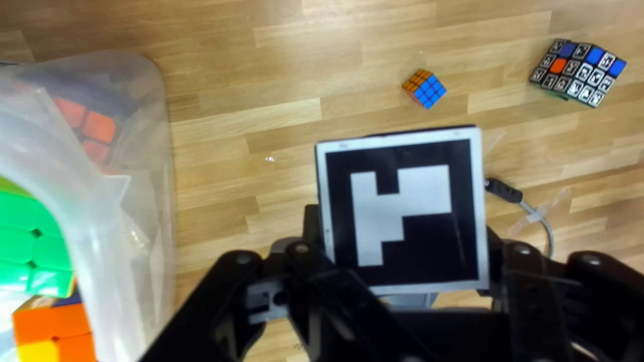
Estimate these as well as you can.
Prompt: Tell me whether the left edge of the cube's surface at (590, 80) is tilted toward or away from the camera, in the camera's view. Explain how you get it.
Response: Normal (right, down, forward): x=0.17, y=0.33, z=-0.93
Result: toward the camera

